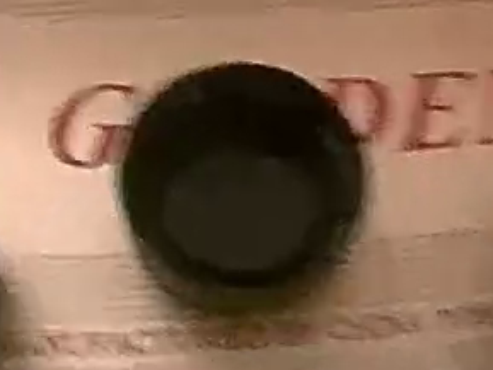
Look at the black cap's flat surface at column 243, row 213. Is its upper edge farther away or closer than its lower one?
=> farther away
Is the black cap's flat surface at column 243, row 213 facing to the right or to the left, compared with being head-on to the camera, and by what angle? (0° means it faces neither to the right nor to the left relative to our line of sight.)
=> 5 deg right
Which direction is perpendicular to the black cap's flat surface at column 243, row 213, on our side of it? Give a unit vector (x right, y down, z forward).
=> x=0.09, y=-0.28, z=-0.96
